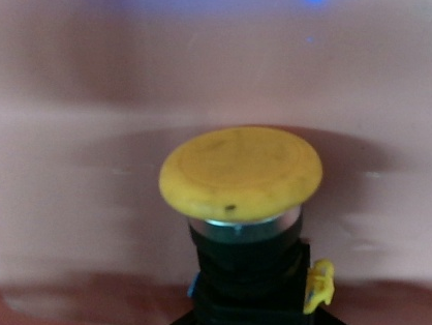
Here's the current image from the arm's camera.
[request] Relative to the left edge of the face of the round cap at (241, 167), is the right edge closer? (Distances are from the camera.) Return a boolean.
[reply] True
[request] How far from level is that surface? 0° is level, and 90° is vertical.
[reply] 79°.
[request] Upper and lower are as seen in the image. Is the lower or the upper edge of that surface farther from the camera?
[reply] Upper.
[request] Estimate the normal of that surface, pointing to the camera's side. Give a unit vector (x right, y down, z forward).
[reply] [-0.12, -0.81, -0.57]
